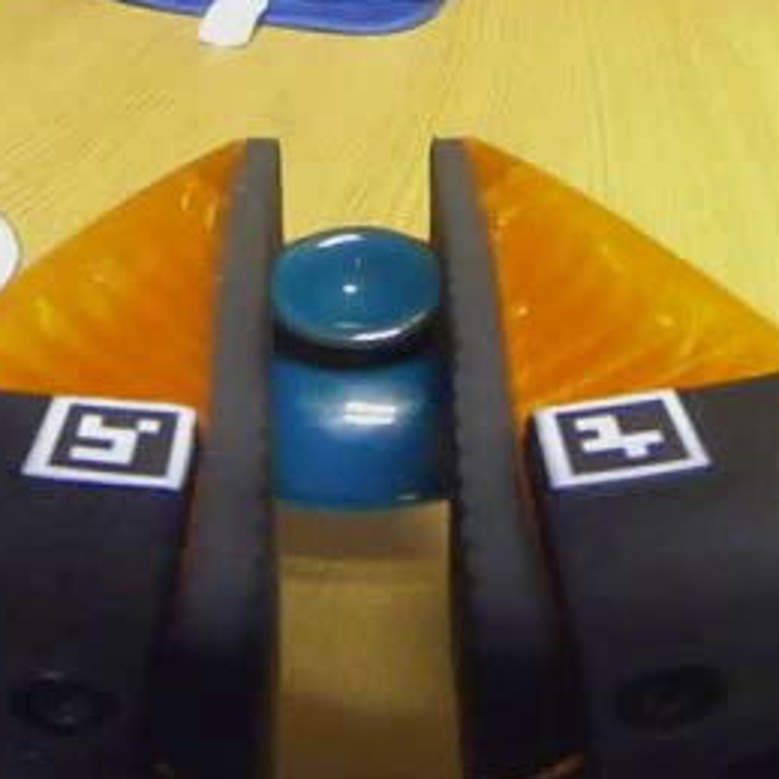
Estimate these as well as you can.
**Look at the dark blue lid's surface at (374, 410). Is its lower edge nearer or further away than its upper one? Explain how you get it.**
Normal (right, down, forward): [0.00, -0.30, -0.95]
Result: nearer

